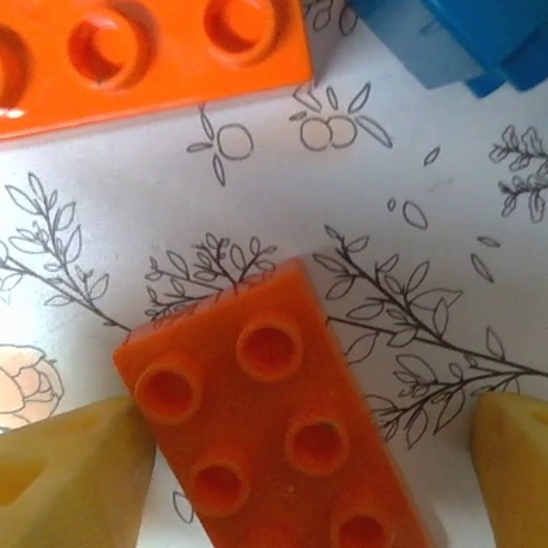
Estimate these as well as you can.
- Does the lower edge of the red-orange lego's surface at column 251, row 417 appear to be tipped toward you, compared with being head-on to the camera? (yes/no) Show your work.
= Normal (right, down, forward): (-0.04, 0.24, -0.97)
Result: no
